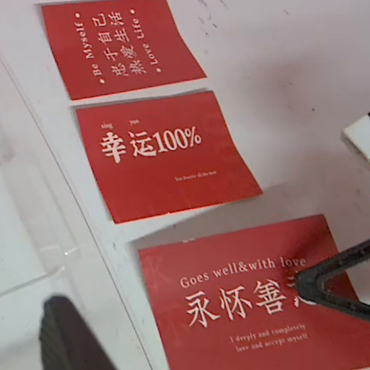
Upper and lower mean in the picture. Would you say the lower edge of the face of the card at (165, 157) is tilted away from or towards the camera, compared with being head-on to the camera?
Towards the camera.

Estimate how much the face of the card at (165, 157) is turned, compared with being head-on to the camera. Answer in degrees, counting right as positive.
32

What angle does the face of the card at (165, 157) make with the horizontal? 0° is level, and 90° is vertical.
0°.

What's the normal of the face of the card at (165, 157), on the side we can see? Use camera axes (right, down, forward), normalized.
x=0.51, y=-0.36, z=-0.78

